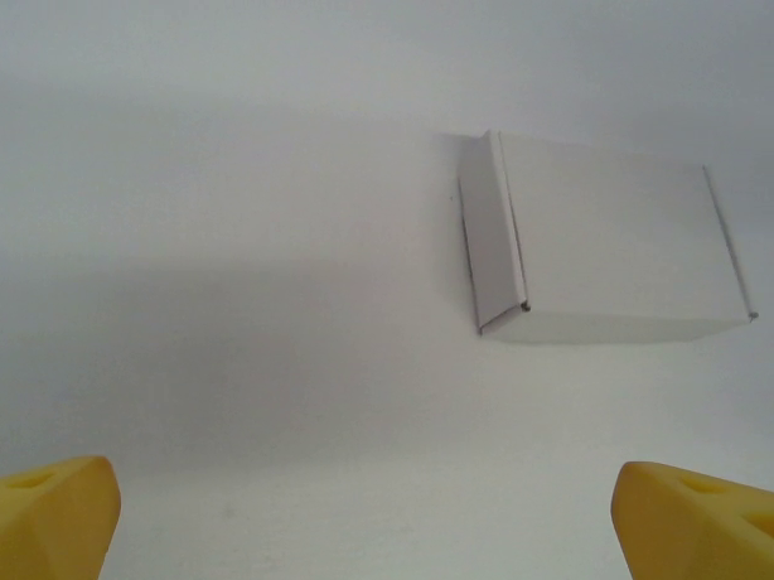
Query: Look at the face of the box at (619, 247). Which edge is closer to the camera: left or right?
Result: left
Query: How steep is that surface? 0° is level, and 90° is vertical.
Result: 1 degree
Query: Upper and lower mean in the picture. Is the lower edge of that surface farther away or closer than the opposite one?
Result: closer
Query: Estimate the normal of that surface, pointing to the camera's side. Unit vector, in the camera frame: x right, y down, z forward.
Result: [0.30, -0.35, -0.89]
